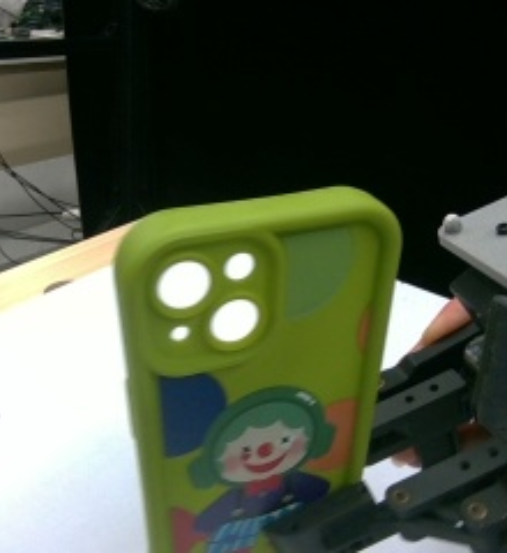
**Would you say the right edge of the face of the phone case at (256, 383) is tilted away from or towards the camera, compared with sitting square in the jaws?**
away

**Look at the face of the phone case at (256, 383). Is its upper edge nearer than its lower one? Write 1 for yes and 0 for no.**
1

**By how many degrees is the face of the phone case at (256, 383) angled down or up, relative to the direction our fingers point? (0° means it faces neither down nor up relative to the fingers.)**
10° down

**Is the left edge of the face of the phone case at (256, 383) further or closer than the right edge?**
closer

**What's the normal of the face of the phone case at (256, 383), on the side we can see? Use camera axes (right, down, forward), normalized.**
(0.38, 0.44, -0.81)

